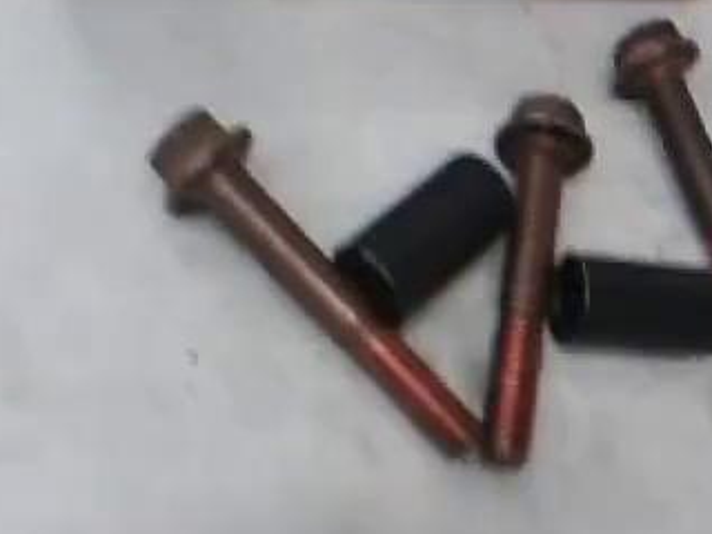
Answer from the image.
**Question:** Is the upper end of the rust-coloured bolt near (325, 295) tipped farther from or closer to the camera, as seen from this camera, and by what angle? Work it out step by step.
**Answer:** Ends: upper (168, 129); lower (471, 450)
Axis, lower to upper (right, down, forward): (-0.68, -0.73, 0.06)
Result: Farther from the camera by 4 degrees

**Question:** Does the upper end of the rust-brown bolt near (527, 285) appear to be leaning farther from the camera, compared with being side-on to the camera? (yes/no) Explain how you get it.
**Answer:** Ends: upper (551, 96); lower (504, 466)
Axis, lower to upper (right, down, forward): (0.17, -0.88, 0.44)
Result: Yes

